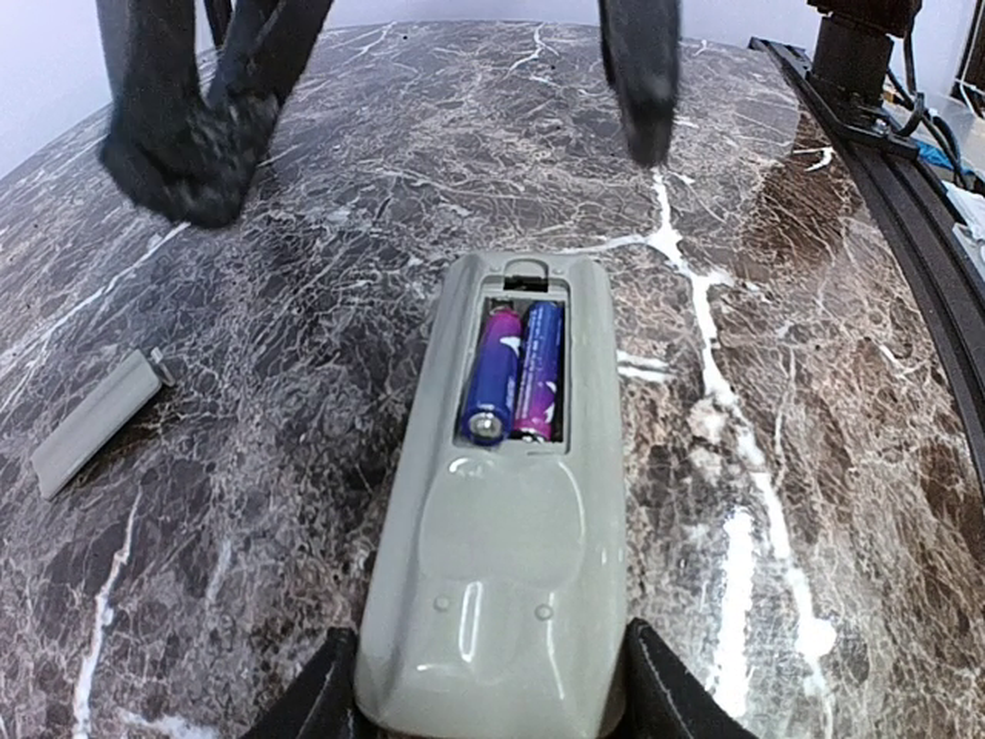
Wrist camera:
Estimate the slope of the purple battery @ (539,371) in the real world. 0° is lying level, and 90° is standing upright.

0 degrees

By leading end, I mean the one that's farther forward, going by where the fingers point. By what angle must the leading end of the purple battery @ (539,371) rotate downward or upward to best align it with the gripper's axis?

Turn it downward by 24 degrees

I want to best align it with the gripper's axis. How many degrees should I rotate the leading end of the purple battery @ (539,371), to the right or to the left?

Turn it to the left by 10 degrees

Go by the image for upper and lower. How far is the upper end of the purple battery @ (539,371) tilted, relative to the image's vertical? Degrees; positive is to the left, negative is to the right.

-6

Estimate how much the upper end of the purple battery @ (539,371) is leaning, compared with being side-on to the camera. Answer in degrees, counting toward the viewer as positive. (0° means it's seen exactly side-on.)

-43

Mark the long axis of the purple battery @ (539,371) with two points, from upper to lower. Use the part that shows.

(547,303) and (531,439)

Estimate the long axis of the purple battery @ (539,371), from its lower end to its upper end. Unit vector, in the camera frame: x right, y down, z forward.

[0.14, -0.74, 0.66]

